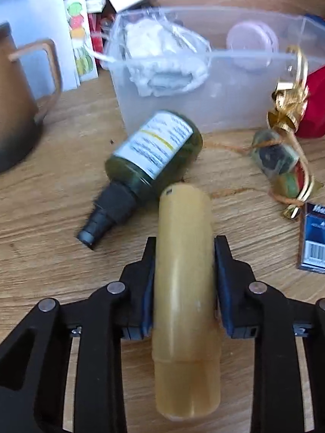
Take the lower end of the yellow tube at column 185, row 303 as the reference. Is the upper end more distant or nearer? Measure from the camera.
More distant.
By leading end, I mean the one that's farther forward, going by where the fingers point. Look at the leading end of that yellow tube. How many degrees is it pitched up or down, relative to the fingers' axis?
35° up.
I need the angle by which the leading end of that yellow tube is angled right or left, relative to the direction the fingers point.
1° left.
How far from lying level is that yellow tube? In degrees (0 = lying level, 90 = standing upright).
4°.
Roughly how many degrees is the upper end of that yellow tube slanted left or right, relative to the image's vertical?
1° left.
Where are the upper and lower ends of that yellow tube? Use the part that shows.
column 184, row 182 and column 188, row 421
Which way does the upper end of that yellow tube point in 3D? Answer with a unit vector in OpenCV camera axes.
x=0.05, y=-0.85, z=0.52
